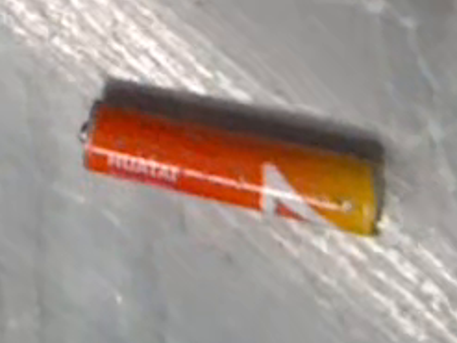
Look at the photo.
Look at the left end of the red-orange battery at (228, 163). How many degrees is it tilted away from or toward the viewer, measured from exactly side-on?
away from the viewer by 4°
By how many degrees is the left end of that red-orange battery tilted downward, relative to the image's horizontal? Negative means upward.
-13
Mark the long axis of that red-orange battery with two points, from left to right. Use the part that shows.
(85, 131) and (380, 197)
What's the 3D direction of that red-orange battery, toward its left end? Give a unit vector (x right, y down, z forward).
x=-0.98, y=-0.18, z=0.07
